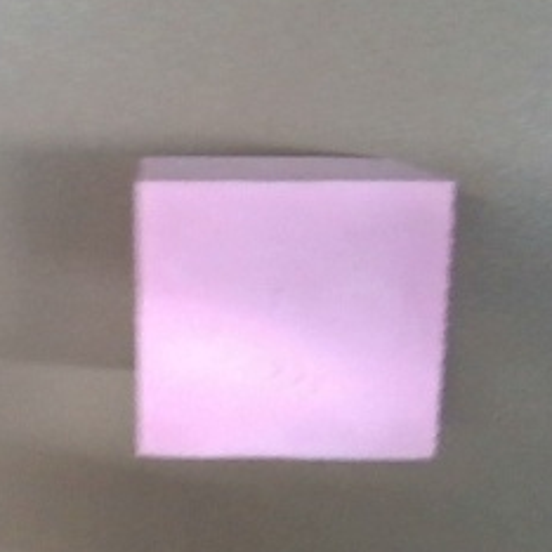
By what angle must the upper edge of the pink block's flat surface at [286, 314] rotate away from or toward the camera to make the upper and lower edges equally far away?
turn it away from the camera by 13 deg
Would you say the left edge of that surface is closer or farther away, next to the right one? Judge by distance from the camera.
closer
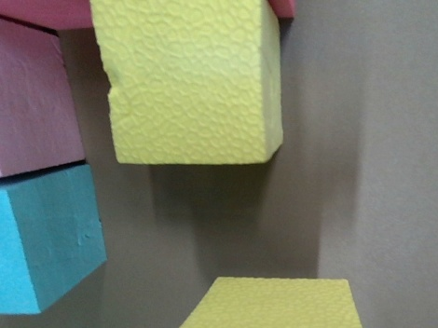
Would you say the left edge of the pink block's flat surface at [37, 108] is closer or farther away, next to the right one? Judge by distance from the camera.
closer
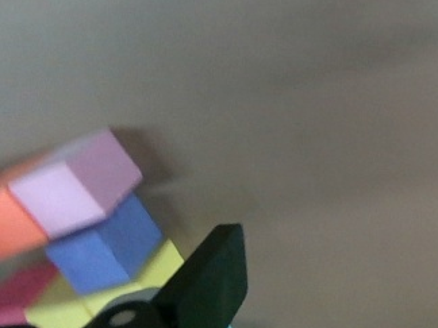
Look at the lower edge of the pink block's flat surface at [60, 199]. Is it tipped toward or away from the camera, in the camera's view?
away
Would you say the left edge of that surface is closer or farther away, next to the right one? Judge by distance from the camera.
farther away
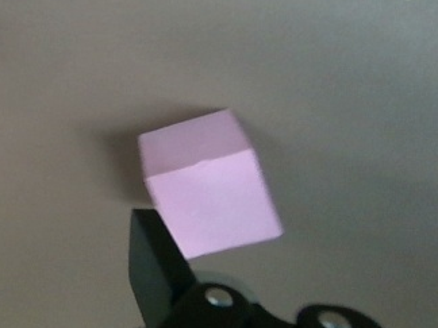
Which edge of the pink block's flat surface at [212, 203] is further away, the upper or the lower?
lower
